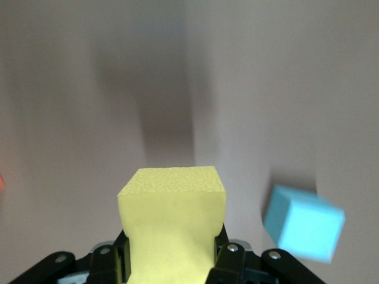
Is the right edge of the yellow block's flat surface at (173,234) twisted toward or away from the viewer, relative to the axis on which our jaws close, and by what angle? toward by 4 degrees
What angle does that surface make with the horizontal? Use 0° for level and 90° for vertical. 3 degrees
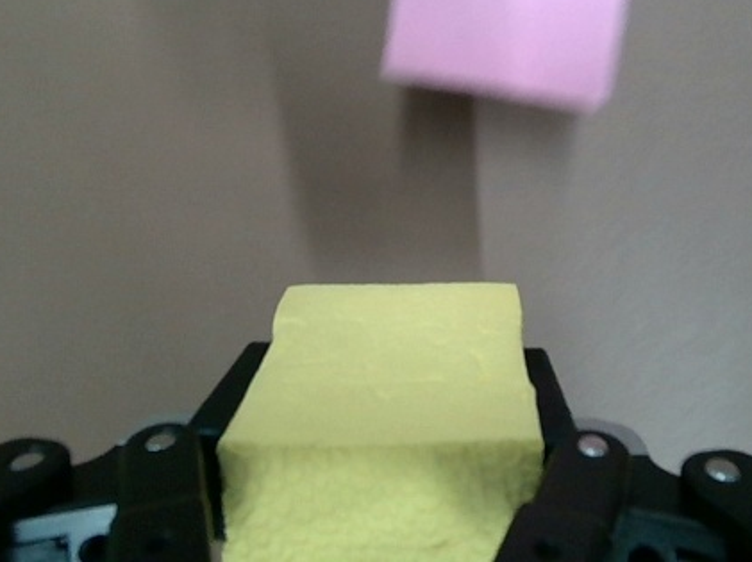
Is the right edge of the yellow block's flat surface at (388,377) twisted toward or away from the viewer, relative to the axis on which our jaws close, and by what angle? away by 1 degree
